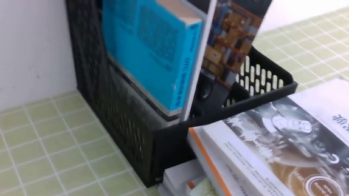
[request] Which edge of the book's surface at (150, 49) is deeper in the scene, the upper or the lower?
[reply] The lower edge
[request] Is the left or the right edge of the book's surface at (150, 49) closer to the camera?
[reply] The right edge
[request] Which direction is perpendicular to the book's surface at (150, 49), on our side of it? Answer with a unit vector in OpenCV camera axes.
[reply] x=-0.80, y=0.24, z=-0.56
